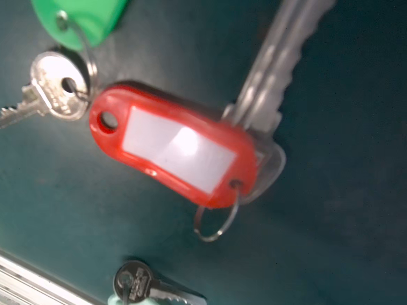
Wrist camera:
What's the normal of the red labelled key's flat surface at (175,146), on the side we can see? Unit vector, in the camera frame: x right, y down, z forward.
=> x=-0.02, y=0.37, z=-0.93
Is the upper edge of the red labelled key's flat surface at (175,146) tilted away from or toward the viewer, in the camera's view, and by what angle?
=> toward by 20°
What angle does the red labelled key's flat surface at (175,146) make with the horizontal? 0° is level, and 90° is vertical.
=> 5°
